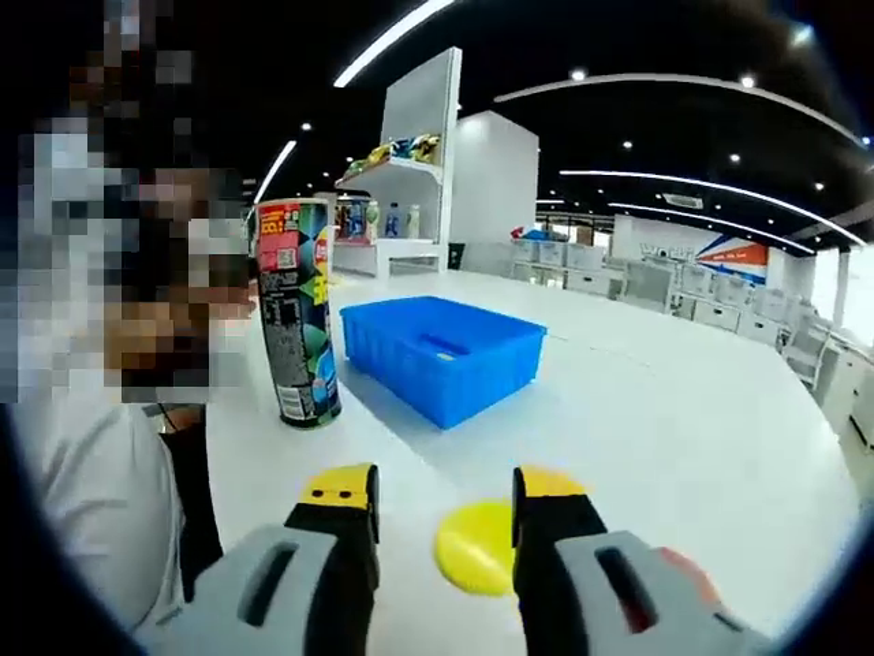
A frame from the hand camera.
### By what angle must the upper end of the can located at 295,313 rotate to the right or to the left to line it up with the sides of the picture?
Turn it 6° right.

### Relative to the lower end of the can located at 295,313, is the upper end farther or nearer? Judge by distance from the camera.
Nearer.

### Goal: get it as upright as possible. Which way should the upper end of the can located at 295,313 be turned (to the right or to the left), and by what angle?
Turn it 1° right.

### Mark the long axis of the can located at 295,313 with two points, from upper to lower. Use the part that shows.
291,199 and 315,427

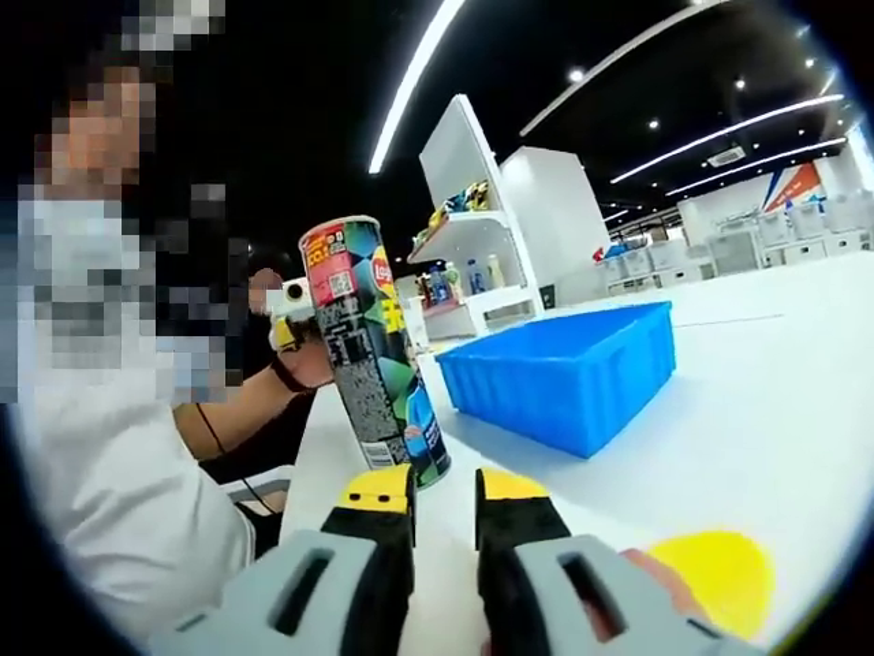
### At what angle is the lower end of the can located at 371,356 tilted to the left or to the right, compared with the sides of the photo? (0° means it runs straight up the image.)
18° right.

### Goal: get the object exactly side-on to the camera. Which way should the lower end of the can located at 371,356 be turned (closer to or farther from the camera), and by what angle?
Turn it 5° closer to the camera.

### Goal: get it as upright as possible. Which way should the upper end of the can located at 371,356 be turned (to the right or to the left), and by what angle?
Turn it 1° right.

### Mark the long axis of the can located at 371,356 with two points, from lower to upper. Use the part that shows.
421,487 and 334,219

